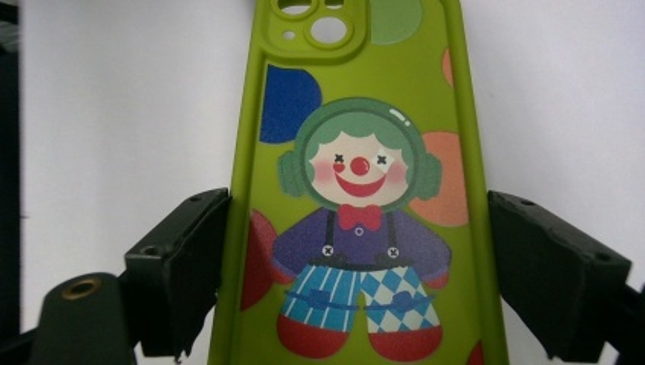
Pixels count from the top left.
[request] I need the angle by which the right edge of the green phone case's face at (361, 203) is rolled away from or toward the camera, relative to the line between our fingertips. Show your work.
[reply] Normal (right, down, forward): [-0.03, -0.26, -0.96]
Line between the fingertips: [1.00, 0.01, 0.01]
Result: toward by 2°
